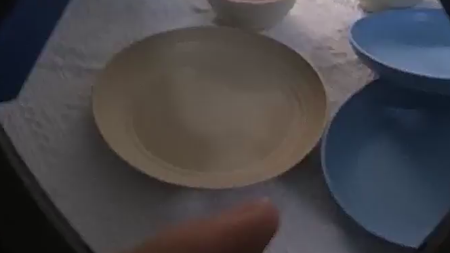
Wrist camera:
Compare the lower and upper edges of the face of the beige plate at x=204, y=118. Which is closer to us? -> Lower
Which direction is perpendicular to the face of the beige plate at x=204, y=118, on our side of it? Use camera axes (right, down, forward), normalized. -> [0.02, -0.61, -0.79]
